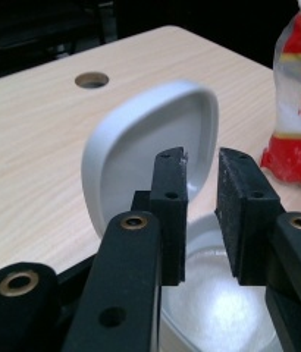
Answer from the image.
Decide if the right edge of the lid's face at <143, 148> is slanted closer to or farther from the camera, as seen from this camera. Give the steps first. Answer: Normal (right, down, forward): [0.71, 0.45, -0.54]
Result: Farther from the camera
